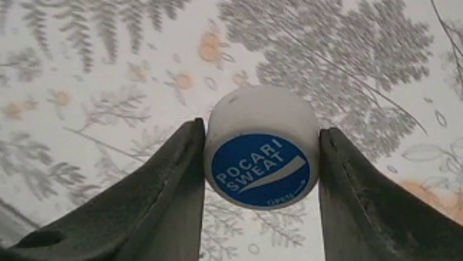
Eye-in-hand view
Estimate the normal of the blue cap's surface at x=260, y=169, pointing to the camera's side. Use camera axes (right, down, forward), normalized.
(-0.11, 0.65, -0.75)

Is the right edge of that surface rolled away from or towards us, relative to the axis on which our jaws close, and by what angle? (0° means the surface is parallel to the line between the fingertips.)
Towards by 3°.

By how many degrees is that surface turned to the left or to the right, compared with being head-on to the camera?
Left by 6°.

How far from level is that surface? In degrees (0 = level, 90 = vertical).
33°.

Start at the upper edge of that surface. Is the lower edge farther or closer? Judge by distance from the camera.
Farther.

